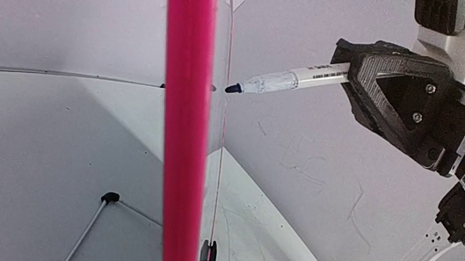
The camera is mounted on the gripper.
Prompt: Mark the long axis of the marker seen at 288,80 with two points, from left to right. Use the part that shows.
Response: 226,92 and 351,72

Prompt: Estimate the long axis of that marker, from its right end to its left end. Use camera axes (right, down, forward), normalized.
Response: [-0.92, 0.23, -0.30]

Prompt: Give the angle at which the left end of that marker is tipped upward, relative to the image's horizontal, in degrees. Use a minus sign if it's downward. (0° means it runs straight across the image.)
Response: -9

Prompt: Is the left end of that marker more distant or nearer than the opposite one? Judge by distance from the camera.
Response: Nearer

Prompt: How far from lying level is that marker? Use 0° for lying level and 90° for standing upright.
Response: 46 degrees

